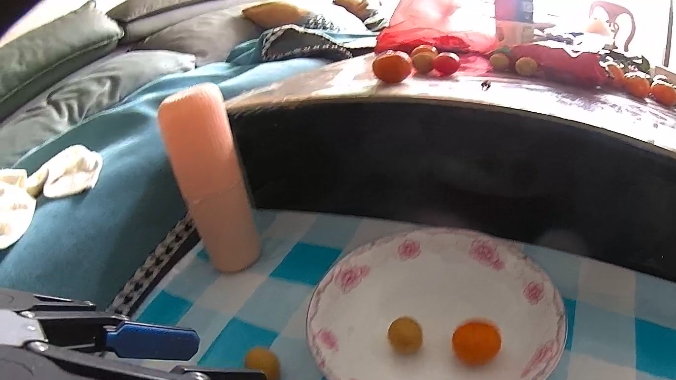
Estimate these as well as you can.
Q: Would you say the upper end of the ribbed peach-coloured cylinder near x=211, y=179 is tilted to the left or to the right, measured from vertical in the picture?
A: to the left
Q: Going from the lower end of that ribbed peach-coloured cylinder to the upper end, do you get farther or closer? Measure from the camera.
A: closer
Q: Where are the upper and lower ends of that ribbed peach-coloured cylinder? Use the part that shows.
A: x=184, y=90 and x=244, y=269
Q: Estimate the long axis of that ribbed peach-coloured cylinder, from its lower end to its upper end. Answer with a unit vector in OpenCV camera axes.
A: (-0.14, -0.87, -0.47)
